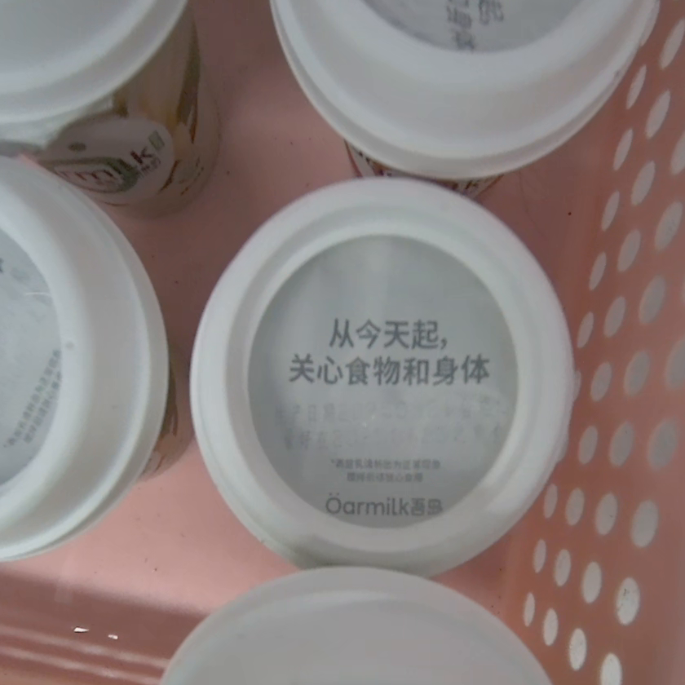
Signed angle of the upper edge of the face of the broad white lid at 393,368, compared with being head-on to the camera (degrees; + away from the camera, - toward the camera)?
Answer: 4
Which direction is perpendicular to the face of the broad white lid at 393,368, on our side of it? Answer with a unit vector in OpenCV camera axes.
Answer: [-0.01, -0.11, -0.99]
